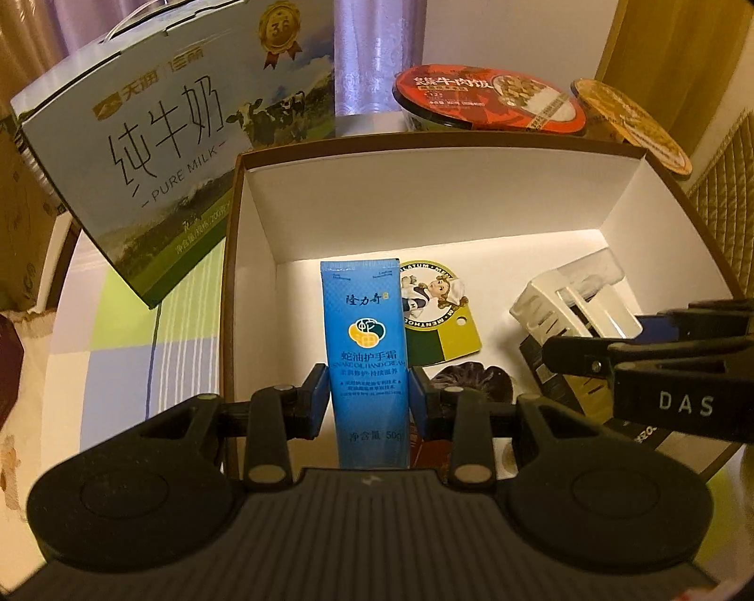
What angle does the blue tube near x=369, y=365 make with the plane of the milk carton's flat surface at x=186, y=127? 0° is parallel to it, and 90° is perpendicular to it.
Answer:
35°.
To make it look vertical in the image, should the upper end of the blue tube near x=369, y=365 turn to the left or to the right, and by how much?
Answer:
Turn it to the right by 2°.
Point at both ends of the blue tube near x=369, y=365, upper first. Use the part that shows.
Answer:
x=366, y=259 and x=373, y=470
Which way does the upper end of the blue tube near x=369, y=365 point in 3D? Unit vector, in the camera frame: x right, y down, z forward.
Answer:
[-0.04, -0.98, 0.21]
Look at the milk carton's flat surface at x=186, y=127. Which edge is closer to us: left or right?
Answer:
The left edge.
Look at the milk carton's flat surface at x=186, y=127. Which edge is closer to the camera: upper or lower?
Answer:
The upper edge.
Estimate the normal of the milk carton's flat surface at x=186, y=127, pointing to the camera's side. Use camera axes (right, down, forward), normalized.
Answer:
[0.83, 0.51, -0.23]
